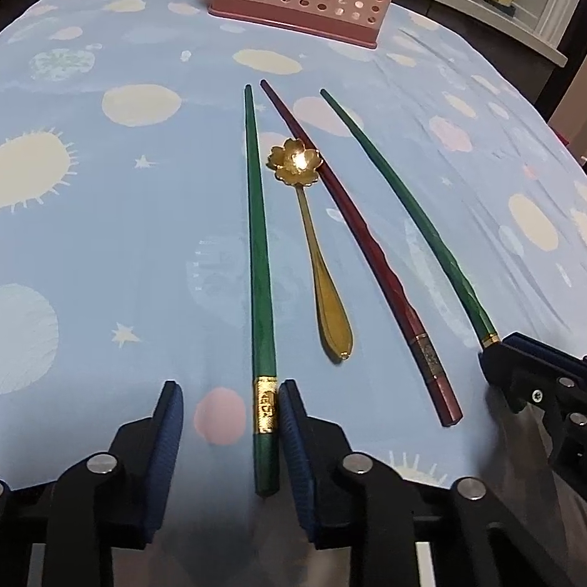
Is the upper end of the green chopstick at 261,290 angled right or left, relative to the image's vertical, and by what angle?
Left by 3 deg
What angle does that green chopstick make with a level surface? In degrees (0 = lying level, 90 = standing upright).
1 deg
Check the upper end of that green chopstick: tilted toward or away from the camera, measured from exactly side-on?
Away from the camera
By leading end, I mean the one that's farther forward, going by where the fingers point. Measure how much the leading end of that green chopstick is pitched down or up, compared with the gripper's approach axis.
Up by 42 deg
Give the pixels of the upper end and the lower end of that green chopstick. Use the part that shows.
248,85 and 267,496
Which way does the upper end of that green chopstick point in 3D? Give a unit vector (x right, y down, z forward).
(-0.08, -0.85, 0.52)
